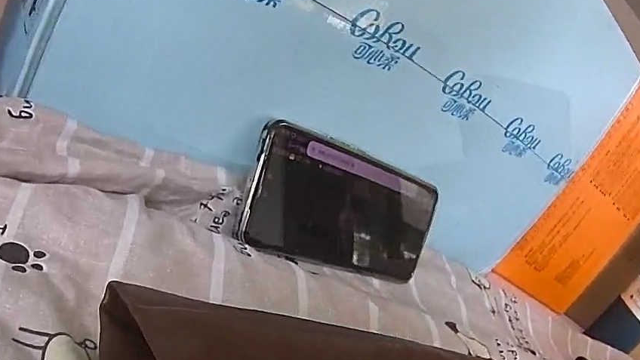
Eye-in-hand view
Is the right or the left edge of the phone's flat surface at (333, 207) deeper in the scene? the right edge
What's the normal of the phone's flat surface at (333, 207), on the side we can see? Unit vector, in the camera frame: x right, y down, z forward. [0.64, 0.13, -0.76]
